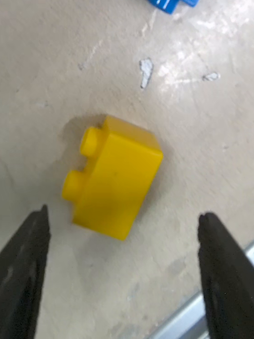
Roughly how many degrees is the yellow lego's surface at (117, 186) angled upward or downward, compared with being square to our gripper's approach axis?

upward by 15 degrees

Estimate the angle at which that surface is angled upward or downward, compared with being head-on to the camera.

downward by 33 degrees

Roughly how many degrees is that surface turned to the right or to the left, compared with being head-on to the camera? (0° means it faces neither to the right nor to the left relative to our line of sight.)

to the right by 5 degrees

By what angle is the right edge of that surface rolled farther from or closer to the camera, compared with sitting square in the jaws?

farther from the camera by 5 degrees

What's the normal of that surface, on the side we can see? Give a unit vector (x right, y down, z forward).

(0.10, 0.51, -0.86)

